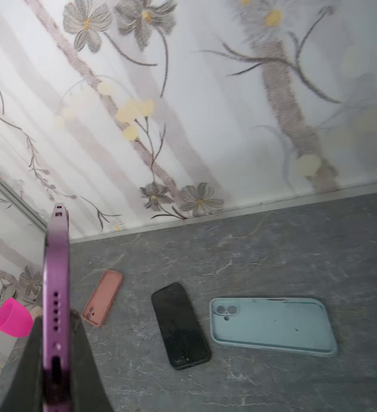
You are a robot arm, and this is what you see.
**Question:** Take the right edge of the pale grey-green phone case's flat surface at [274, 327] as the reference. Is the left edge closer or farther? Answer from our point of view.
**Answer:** Farther

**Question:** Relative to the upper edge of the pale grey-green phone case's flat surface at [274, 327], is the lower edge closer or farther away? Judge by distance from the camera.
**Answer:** Closer

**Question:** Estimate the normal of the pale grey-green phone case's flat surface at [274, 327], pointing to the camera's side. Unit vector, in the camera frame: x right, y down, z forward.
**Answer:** (-0.43, -0.63, -0.65)

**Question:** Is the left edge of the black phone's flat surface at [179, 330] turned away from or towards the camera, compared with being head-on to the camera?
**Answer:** Away

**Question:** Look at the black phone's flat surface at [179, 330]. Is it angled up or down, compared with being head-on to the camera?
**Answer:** Up

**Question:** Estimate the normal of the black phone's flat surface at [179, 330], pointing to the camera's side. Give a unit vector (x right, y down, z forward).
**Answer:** (-0.42, -0.63, -0.65)

